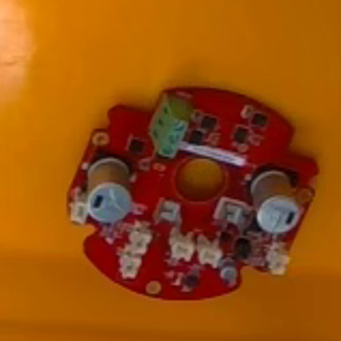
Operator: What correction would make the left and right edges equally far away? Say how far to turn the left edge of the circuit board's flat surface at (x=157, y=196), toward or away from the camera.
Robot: Turn it 6° away from the camera.
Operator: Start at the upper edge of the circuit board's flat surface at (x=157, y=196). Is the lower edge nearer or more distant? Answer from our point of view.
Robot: More distant.
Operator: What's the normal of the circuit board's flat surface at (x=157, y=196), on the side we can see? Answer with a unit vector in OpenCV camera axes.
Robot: x=0.10, y=0.59, z=-0.80
